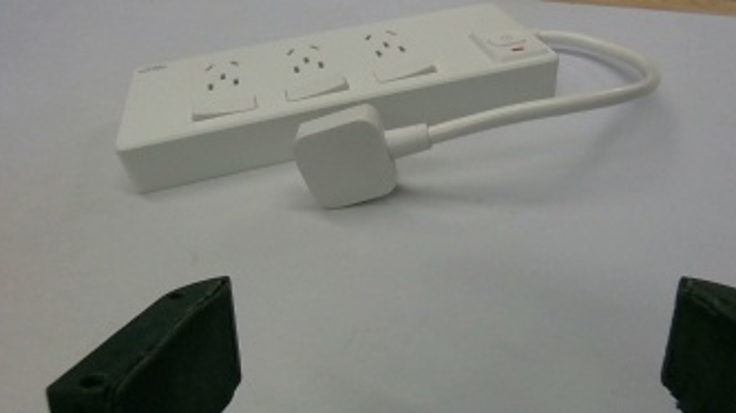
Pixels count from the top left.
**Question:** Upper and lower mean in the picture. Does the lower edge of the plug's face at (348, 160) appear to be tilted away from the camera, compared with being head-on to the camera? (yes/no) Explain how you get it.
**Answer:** Normal (right, down, forward): x=-0.03, y=0.56, z=-0.83
Result: Yes.

